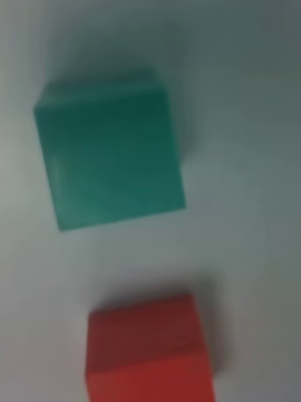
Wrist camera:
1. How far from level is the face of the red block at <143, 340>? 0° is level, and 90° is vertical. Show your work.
Normal (right, down, forward): x=-0.13, y=-0.90, z=-0.42
Up: x=0.09, y=0.25, z=-0.96
Result: 80 deg
